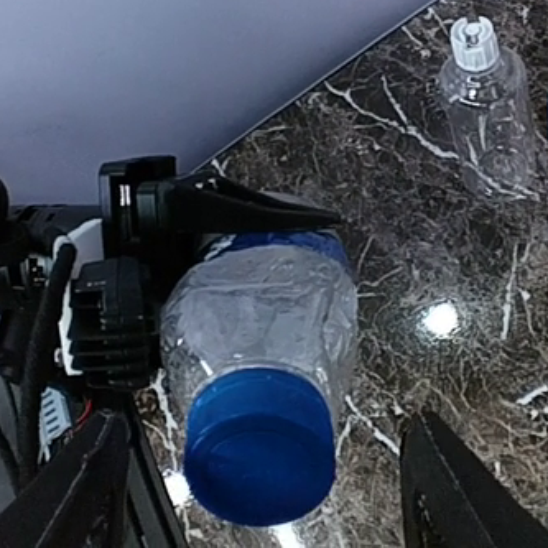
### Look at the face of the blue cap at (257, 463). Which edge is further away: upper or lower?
Lower.

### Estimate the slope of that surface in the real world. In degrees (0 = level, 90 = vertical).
39 deg.

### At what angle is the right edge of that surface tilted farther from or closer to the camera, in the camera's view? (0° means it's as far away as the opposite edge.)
3 deg closer.

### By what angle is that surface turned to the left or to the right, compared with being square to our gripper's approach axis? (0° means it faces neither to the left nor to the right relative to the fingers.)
2 deg left.

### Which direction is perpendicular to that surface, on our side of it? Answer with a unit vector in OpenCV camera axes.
(-0.03, 0.12, -0.99)

